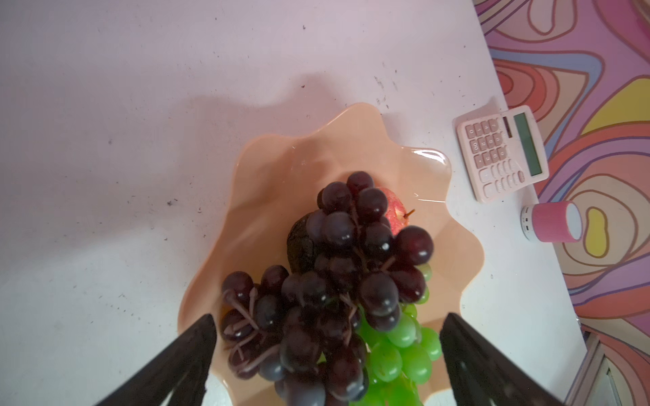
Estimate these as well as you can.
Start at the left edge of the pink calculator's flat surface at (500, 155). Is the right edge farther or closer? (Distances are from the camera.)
farther

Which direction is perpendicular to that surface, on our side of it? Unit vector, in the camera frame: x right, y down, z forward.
x=0.30, y=-0.09, z=-0.95

